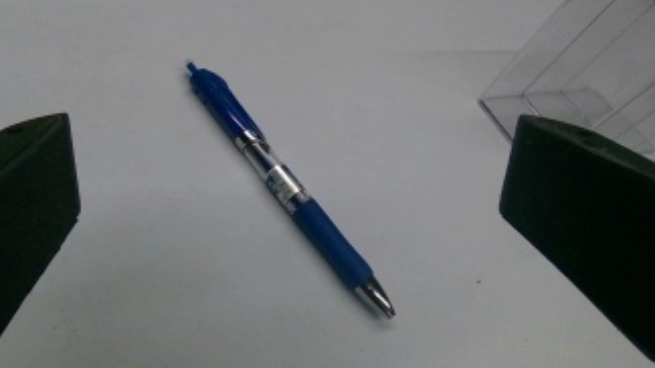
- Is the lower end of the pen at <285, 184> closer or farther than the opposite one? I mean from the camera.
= closer
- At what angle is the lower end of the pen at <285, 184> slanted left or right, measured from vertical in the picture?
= 38 deg right
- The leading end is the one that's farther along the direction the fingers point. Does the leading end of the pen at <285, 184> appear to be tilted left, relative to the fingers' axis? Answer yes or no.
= yes
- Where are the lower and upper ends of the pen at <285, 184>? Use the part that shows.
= <389, 319> and <191, 62>
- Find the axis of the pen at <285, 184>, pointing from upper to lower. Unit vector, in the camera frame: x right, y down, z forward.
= x=0.61, y=0.75, z=-0.26
